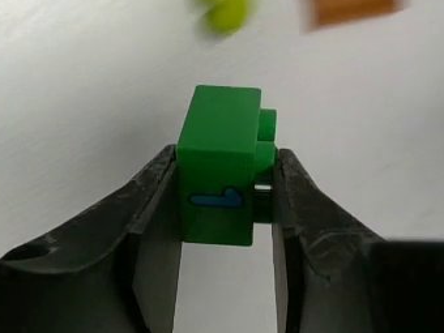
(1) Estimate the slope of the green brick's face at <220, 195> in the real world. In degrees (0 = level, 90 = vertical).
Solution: 32 deg
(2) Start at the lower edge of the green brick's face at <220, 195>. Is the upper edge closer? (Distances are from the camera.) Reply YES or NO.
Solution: YES
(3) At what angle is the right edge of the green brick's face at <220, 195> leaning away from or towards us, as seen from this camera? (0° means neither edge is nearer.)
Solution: towards by 7 deg
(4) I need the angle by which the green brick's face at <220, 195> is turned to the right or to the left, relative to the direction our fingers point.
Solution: left by 3 deg
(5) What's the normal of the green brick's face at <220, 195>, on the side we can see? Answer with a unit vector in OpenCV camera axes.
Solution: [-0.09, 0.62, -0.78]
